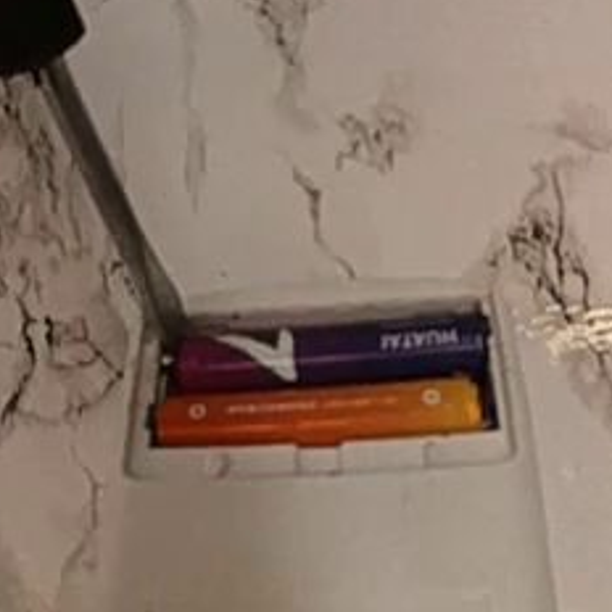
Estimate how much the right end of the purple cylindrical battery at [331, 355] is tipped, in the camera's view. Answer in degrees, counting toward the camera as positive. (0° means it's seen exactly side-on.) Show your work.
Ends: right [487, 343]; left [173, 364]
Axis, left to right (right, down, forward): [0.99, -0.07, -0.09]
Result: 4
